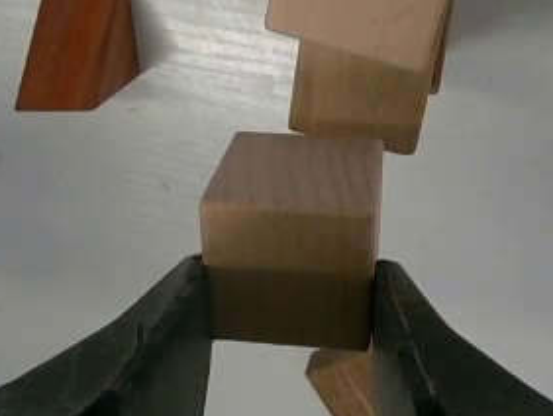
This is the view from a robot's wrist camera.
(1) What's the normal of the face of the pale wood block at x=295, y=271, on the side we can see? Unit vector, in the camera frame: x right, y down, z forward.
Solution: x=-0.19, y=0.50, z=-0.84
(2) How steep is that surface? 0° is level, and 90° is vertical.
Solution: 5 degrees
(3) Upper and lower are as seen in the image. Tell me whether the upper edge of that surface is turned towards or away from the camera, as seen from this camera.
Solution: towards
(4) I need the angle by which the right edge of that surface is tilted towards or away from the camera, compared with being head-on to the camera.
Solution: 12 degrees towards
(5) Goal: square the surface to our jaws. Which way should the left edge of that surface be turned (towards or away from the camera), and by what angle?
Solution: turn it 7 degrees towards the camera
